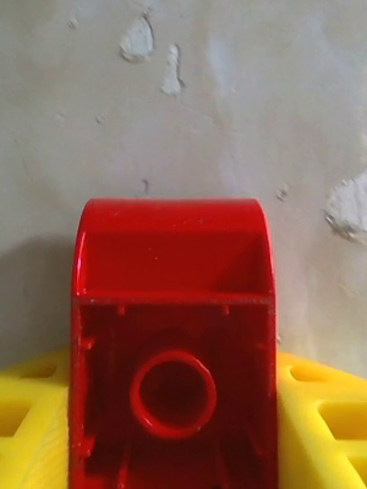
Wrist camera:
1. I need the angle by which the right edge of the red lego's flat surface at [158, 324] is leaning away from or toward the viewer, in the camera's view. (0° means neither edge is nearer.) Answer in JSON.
{"direction": "away", "degrees": 1}
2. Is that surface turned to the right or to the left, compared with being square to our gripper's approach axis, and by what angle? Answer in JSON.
{"direction": "right", "degrees": 3}
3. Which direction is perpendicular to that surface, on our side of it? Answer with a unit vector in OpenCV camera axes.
x=0.06, y=0.01, z=-1.00
